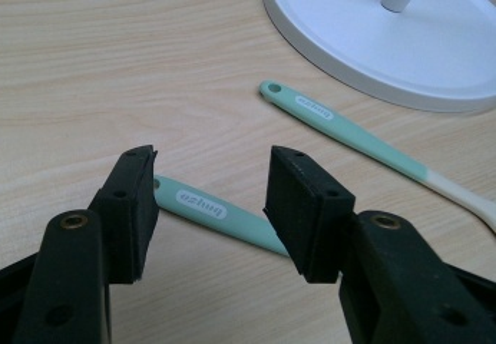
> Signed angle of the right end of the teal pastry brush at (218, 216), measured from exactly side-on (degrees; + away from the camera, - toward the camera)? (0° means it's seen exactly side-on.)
3
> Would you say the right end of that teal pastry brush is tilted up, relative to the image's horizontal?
No.
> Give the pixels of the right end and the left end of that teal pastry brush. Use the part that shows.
(291, 249) and (150, 184)
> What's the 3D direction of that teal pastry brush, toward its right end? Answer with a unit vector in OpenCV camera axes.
[0.91, 0.41, 0.08]
